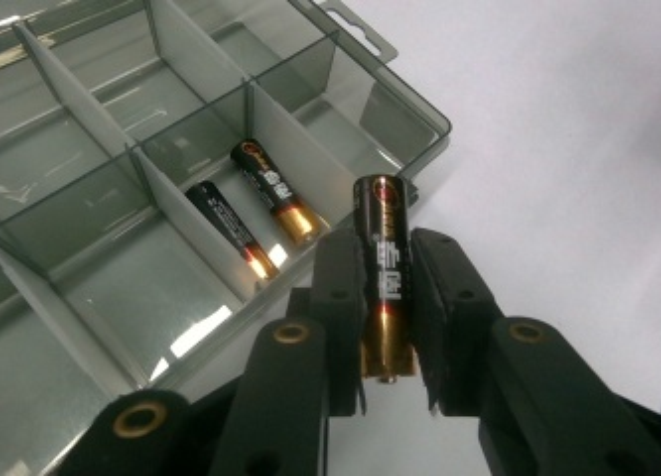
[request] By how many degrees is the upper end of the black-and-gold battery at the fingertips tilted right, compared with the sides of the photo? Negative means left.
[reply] -3
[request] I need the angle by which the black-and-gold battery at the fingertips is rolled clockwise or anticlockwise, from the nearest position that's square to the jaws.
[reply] 2 deg anticlockwise.
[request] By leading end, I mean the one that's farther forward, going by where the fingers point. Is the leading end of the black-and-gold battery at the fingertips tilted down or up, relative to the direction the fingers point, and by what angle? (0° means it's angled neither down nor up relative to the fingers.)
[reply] 65 deg up.
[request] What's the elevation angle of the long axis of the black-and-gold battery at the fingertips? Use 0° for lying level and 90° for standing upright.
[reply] 15 deg.
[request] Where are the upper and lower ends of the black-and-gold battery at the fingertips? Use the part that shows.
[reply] (381, 175) and (391, 381)
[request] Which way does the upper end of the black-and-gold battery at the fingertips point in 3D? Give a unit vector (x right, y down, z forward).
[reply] (-0.03, -0.99, 0.13)
